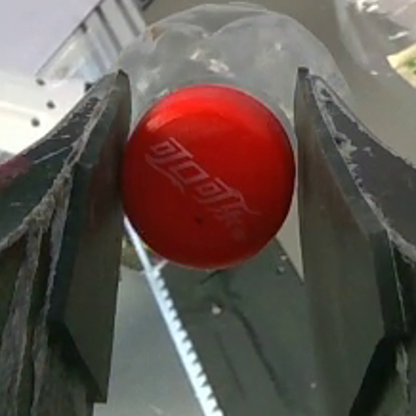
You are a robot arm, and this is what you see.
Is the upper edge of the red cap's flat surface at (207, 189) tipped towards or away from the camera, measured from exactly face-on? towards
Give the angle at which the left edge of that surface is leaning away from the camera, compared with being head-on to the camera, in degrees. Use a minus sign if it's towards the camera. 4
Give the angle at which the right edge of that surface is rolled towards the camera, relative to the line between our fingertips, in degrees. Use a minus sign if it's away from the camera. 3
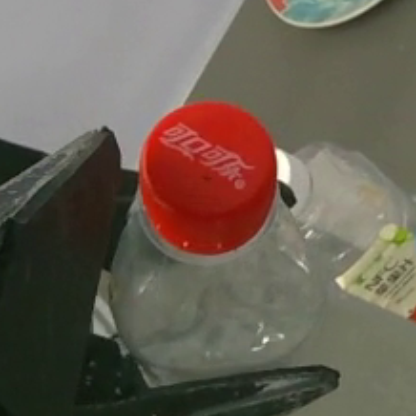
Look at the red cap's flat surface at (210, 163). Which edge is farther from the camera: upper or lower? upper
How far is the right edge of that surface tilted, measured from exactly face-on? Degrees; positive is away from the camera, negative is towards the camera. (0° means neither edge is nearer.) -3
